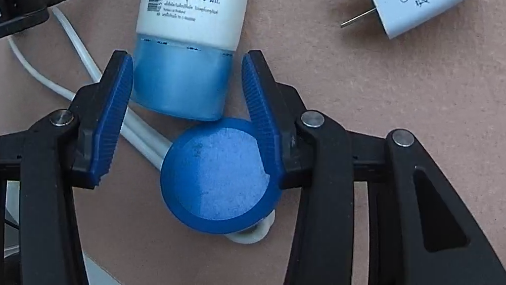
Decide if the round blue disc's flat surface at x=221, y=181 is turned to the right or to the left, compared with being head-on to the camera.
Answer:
Left
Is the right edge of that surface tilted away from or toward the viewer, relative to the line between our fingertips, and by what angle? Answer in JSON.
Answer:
{"direction": "toward", "degrees": 21}
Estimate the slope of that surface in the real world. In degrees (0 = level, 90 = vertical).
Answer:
22 degrees
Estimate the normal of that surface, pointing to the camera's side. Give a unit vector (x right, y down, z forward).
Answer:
x=-0.15, y=-0.08, z=-0.98
